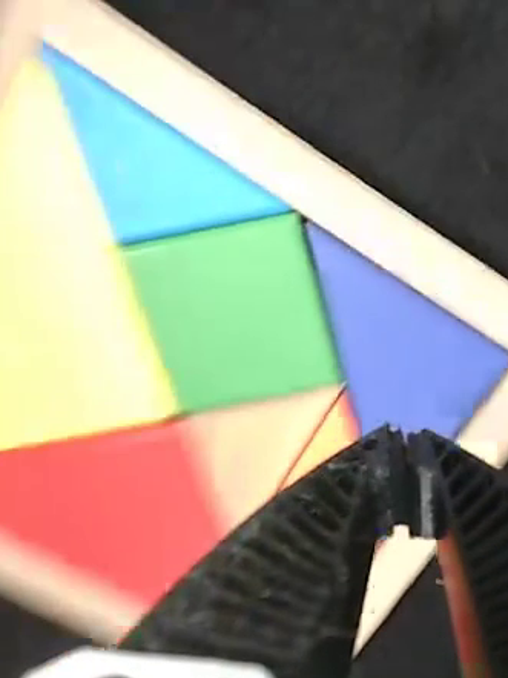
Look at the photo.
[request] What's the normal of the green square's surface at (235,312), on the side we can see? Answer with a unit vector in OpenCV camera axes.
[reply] [-0.27, 0.27, -0.92]
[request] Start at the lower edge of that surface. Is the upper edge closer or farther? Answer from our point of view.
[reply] Closer
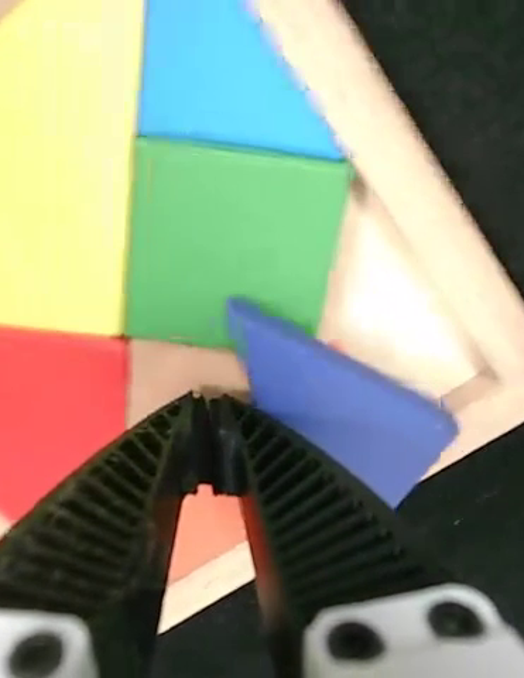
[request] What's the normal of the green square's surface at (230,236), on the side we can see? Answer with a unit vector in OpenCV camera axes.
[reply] [0.00, 0.42, -0.91]
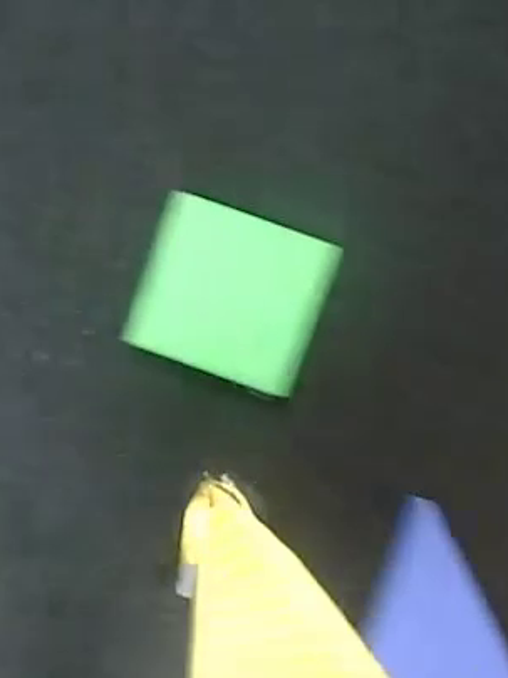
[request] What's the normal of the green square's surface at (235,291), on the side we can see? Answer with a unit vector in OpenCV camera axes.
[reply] [0.21, -0.03, -0.98]
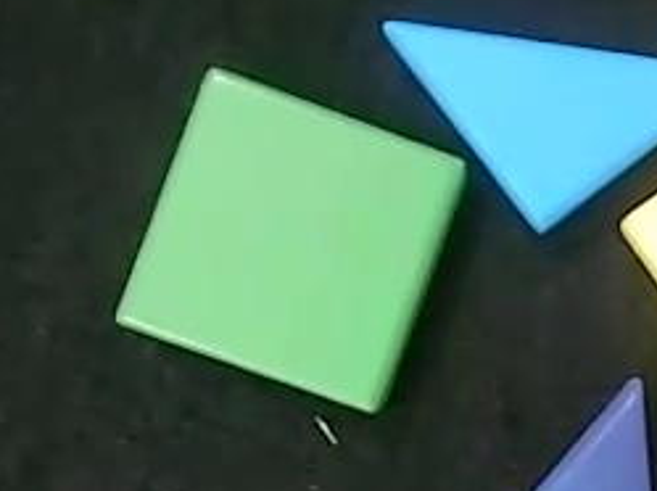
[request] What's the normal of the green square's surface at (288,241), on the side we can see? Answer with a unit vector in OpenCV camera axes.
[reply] [-0.17, -0.11, -0.98]
